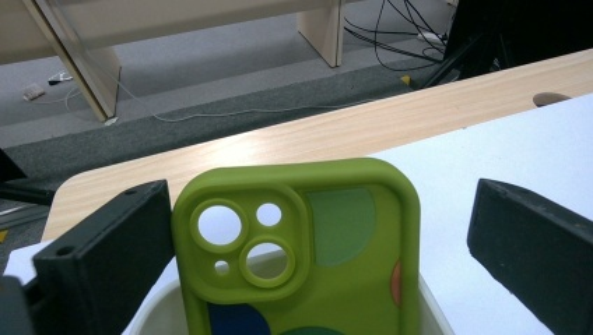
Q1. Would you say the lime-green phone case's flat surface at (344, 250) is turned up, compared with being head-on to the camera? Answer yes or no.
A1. No

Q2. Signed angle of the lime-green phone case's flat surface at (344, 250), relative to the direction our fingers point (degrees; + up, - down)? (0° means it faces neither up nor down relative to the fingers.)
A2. 7

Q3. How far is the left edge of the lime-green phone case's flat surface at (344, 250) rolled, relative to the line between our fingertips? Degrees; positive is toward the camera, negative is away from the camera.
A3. 4

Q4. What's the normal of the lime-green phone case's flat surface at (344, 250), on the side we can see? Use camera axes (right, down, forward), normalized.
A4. (0.06, 0.19, -0.98)

